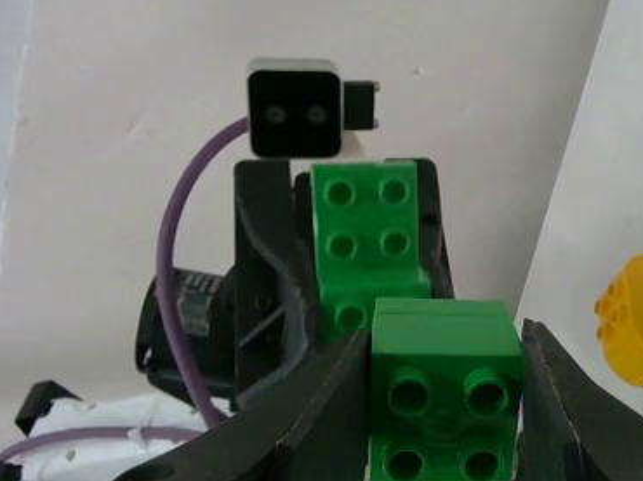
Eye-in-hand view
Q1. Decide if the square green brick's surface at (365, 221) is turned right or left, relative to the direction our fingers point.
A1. right

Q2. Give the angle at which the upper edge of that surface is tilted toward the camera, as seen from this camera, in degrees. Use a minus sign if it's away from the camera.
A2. 5

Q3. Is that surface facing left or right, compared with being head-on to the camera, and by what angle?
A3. right by 3 degrees

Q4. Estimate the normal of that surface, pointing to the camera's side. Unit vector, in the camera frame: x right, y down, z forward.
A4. x=-0.01, y=0.12, z=-0.99

